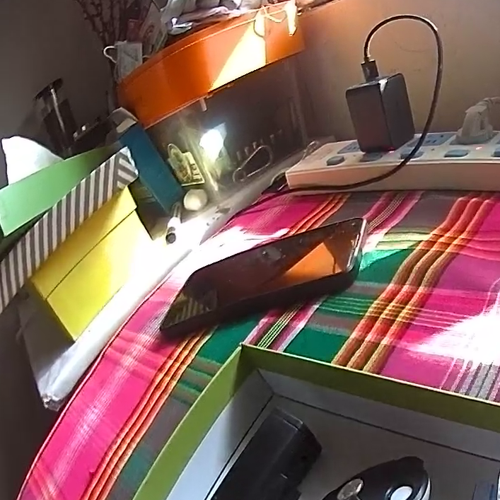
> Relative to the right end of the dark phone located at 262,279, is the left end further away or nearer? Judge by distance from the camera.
further away
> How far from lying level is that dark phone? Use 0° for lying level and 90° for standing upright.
1 degree
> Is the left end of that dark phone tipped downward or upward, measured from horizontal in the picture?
down
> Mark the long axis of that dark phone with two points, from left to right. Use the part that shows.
156,320 and 372,246
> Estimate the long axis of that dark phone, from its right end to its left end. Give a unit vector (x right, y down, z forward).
[-0.85, 0.27, 0.46]
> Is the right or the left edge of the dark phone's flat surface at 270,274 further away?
left
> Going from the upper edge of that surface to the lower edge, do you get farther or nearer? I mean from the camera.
nearer
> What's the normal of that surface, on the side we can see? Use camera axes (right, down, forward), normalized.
[-0.45, -0.81, -0.37]
